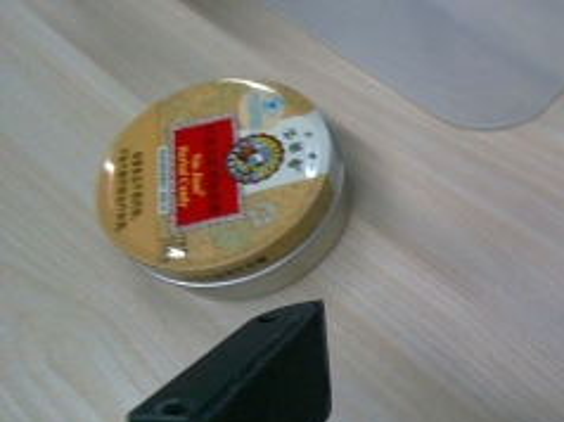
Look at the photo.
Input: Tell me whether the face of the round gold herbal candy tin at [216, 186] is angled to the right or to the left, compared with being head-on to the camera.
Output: left
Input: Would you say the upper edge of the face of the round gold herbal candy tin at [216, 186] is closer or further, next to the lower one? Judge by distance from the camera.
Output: further
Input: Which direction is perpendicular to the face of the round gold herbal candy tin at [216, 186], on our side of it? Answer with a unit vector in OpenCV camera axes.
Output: x=-0.37, y=-0.51, z=-0.78
